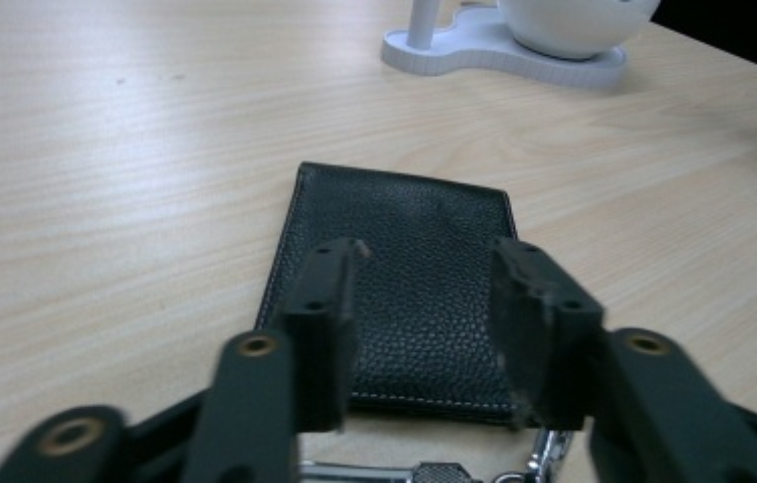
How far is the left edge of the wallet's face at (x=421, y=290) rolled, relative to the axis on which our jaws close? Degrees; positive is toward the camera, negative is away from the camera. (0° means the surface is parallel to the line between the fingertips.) 8
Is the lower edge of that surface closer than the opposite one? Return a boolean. True
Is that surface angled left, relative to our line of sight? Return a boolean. False
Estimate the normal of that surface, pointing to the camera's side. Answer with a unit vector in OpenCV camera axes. x=0.12, y=-0.70, z=-0.71
